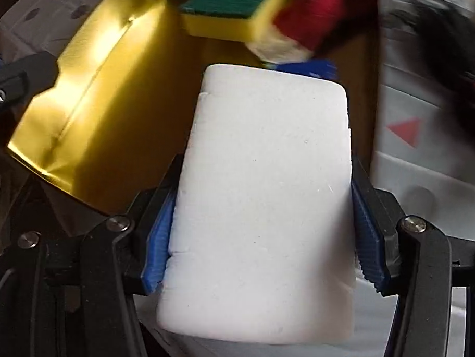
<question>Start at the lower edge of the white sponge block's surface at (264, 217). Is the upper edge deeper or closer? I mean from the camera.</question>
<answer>Deeper.</answer>
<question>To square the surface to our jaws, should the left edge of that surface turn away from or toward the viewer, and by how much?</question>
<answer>Turn it 7° away from the viewer.</answer>
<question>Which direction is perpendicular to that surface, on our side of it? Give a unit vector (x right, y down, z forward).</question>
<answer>(0.05, -0.35, -0.93)</answer>
